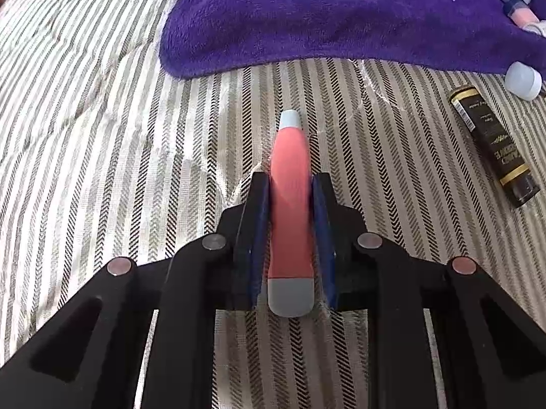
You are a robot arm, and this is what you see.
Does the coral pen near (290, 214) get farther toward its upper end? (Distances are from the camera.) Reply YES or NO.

YES

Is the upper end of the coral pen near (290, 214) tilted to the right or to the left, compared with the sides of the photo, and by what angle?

right by 1 deg

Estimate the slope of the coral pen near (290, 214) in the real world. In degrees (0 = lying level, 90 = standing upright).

6 deg

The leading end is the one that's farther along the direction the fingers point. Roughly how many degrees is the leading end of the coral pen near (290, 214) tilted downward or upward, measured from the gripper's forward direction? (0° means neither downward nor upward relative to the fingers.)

up by 43 deg

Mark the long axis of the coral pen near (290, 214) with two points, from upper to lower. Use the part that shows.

(291, 109) and (289, 317)

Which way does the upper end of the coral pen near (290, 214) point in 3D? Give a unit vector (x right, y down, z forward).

(0.03, -0.97, 0.23)

